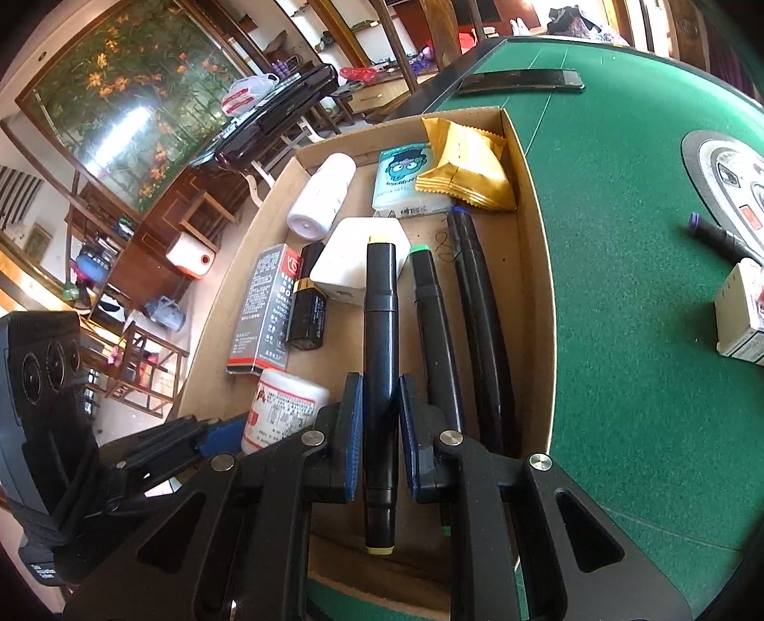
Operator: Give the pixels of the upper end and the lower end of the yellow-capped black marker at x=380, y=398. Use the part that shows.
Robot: x=380, y=240 and x=380, y=553
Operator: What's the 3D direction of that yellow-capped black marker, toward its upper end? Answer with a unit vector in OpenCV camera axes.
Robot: (0.00, -0.95, 0.32)
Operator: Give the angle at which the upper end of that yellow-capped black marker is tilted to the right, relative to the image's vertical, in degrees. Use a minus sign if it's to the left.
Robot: 0
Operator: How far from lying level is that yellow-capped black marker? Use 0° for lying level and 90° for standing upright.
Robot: 11 degrees
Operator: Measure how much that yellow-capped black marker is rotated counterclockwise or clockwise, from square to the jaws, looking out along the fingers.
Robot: 0 degrees
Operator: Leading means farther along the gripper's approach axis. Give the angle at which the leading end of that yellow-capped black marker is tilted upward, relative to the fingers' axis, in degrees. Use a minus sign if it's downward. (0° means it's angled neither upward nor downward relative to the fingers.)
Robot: 57
